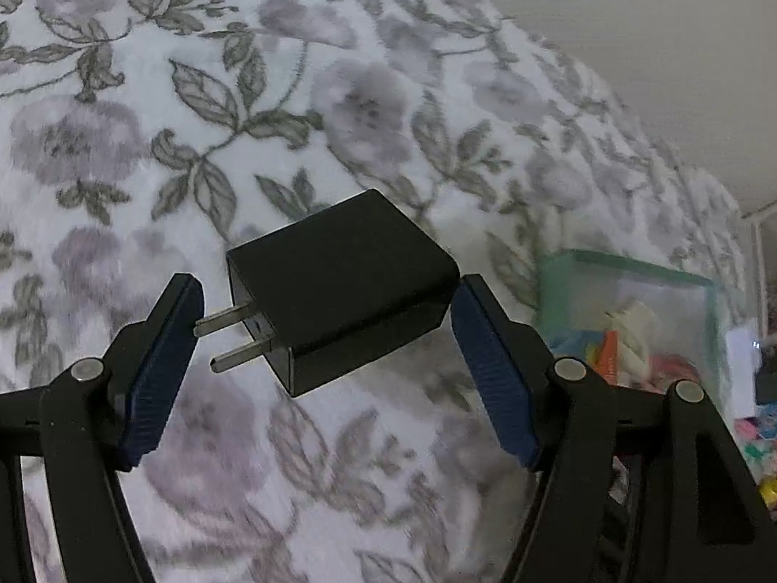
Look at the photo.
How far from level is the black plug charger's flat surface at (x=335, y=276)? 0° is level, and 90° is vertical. 25°.
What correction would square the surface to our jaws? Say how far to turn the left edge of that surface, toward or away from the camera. Turn it 2° toward the camera.
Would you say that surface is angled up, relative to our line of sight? Yep.
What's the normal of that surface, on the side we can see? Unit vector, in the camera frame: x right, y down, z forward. x=0.10, y=-0.44, z=-0.89
